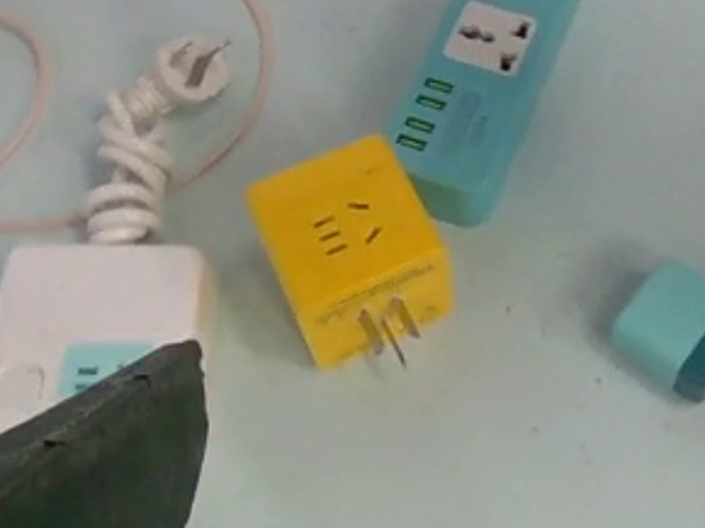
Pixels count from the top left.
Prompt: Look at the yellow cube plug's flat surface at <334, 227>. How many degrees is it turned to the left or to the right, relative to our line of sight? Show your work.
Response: Normal (right, down, forward): [-0.10, -0.46, -0.88]
Result: 8° to the left

